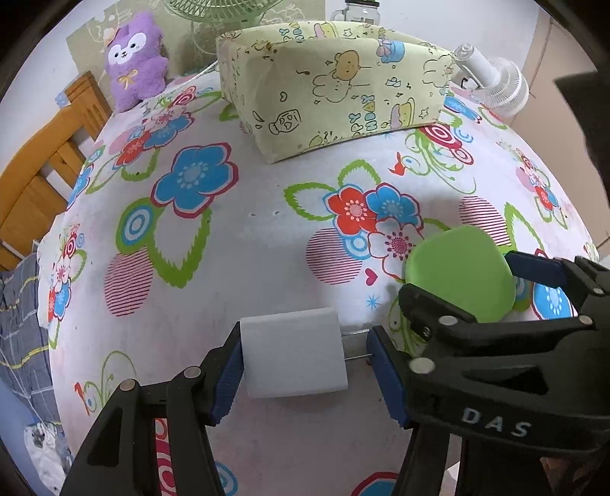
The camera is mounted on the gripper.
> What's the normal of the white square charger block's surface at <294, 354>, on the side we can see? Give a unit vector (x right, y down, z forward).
x=-0.04, y=-0.42, z=-0.91
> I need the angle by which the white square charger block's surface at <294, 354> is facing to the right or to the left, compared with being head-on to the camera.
5 degrees to the left
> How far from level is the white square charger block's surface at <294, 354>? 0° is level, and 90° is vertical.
3 degrees
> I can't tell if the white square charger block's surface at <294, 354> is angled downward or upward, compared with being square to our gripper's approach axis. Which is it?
Upward
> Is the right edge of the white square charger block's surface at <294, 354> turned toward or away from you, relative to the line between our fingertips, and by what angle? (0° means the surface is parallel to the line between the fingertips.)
2 degrees toward me
